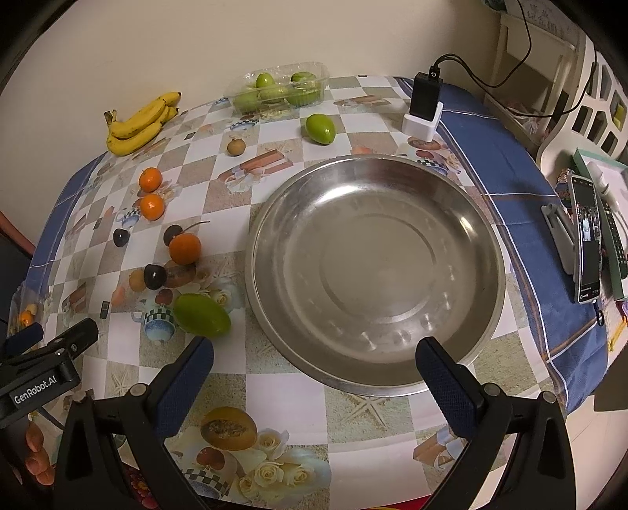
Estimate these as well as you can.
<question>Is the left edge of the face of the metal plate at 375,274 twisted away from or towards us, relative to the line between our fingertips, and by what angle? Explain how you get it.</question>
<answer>Normal (right, down, forward): x=-0.10, y=-0.47, z=-0.88
Line between the fingertips: x=1.00, y=0.00, z=0.01
Result: away by 6 degrees</answer>
